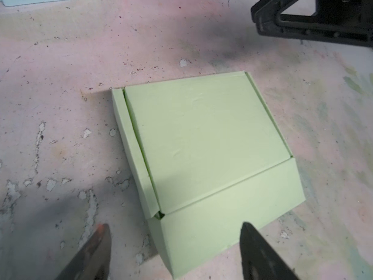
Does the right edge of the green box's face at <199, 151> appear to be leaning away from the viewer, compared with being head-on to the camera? yes
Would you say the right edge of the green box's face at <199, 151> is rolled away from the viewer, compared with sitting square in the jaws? yes
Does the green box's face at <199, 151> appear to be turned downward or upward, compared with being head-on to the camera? upward
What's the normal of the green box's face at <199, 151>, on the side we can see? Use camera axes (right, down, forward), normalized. (0.37, -0.35, -0.86)
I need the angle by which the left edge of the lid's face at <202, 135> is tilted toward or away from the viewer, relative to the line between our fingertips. toward the viewer by 18 degrees
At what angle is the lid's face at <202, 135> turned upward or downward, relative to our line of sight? upward by 25 degrees
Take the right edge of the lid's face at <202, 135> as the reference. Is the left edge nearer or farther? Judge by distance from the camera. nearer
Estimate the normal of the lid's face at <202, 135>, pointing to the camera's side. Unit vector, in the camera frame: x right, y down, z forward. (0.37, -0.36, -0.86)
